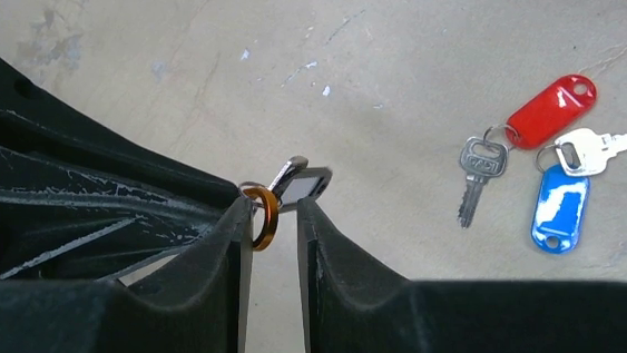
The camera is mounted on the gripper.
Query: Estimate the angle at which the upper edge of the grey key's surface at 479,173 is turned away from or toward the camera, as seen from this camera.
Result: toward by 4 degrees
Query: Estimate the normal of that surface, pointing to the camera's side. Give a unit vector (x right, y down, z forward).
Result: x=-0.43, y=0.08, z=-0.90
